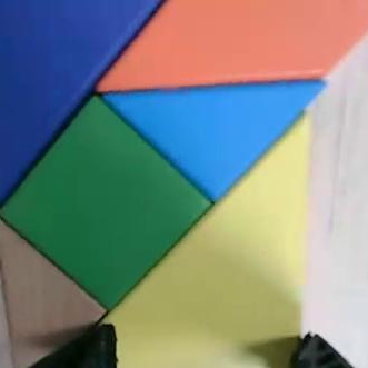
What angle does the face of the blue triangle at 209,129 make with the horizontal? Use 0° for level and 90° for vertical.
1°

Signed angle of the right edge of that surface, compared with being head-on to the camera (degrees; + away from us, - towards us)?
5

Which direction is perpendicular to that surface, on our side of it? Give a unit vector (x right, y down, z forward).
(0.04, 0.11, -0.99)

